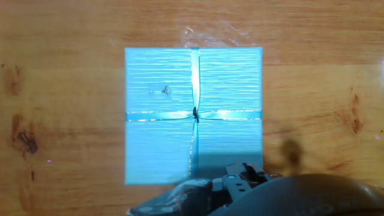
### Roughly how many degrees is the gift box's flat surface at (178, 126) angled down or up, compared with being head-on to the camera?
Down by 3°.

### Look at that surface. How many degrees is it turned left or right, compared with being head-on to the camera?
Left by 4°.

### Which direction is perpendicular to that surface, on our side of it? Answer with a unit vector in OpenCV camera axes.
[-0.03, -0.01, -1.00]

